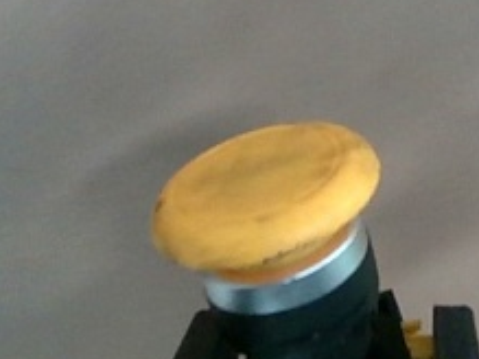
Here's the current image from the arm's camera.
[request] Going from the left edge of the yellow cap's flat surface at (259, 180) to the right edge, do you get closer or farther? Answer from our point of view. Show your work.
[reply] Normal (right, down, forward): [-0.29, -0.82, -0.50]
Result: Closer
